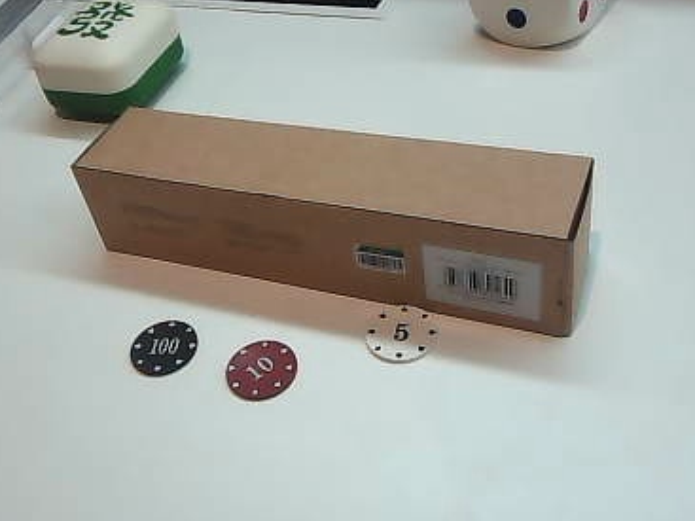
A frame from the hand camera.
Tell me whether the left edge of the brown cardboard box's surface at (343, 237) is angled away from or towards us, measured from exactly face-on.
away from us
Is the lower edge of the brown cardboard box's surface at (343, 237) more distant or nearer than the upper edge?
more distant
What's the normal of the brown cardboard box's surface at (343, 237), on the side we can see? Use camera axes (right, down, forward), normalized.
[-0.37, 0.65, -0.67]
